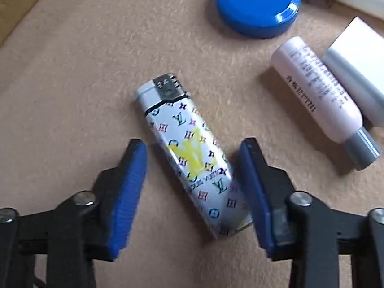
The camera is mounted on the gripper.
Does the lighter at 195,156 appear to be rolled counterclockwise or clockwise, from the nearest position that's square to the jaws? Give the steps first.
Ends: upper 154,78; lower 237,232
Axis, lower to upper (right, down, forward): x=-0.46, y=-0.87, z=0.16
Fingers: x=0.00, y=-0.49, z=0.87
Result: counterclockwise
